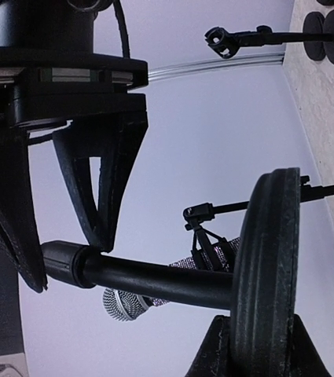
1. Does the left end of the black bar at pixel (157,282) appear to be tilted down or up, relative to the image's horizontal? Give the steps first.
Ends: left (84,265); right (231,294)
Result: up
